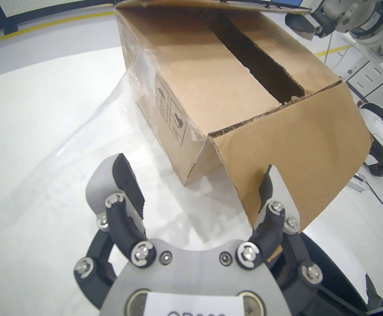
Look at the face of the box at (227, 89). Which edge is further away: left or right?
the right edge
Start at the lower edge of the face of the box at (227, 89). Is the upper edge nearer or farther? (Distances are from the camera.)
farther
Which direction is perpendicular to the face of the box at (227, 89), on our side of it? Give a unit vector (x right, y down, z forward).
[0.20, -0.40, -0.90]
